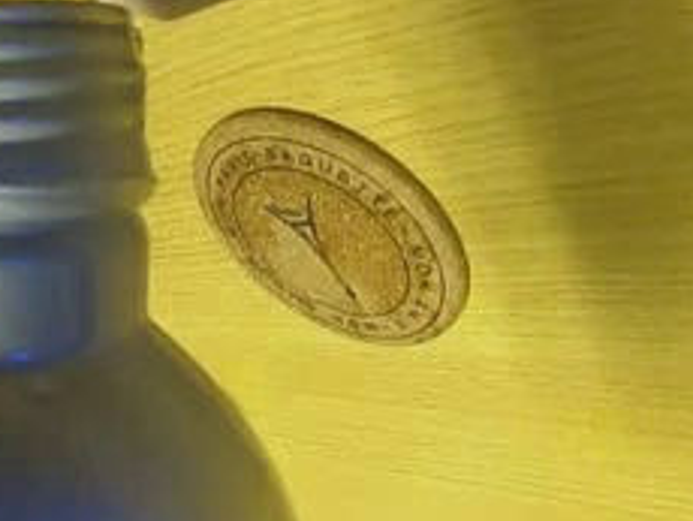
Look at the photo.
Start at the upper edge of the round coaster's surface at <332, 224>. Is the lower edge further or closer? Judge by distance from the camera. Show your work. Normal (right, down, forward): (-0.44, 0.67, -0.59)
Result: Further.
